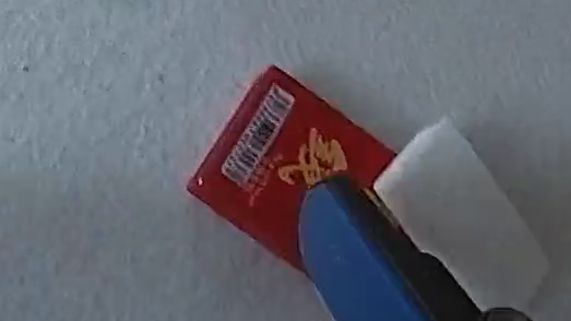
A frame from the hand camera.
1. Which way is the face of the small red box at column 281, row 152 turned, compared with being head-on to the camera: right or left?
right
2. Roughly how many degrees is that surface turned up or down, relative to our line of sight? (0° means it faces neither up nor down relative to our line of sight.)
up by 11 deg
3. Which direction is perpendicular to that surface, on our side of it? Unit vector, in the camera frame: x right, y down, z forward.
(0.41, -0.16, -0.90)
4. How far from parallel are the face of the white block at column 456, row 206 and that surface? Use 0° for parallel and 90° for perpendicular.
5 deg
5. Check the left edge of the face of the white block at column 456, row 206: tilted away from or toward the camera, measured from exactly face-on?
toward
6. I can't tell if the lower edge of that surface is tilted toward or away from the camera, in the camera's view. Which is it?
toward
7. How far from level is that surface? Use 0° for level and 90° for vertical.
2 deg
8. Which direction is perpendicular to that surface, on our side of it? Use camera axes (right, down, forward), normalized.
(0.37, -0.24, -0.90)
